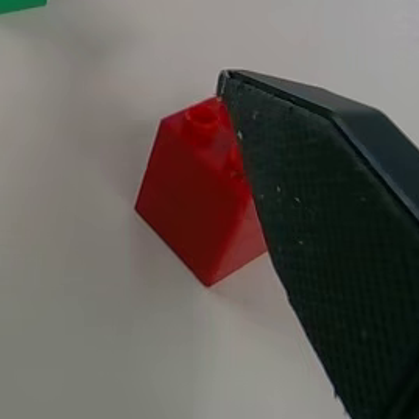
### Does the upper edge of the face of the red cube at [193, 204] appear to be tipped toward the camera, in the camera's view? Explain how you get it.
Normal (right, down, forward): [-0.69, 0.39, -0.61]
Result: Yes.

